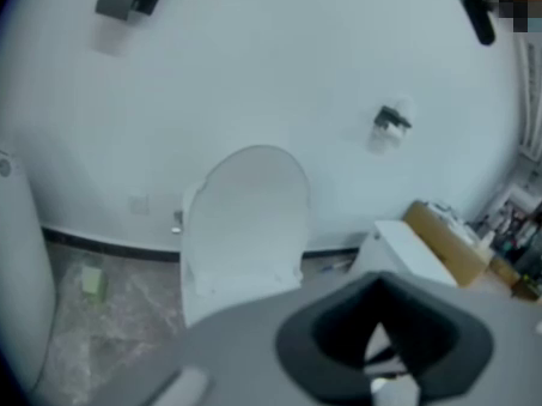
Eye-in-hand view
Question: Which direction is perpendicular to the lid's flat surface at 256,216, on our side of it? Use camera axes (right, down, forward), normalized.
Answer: x=0.23, y=0.44, z=-0.87

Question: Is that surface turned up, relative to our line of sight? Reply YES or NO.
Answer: NO

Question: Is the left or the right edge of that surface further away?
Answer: right

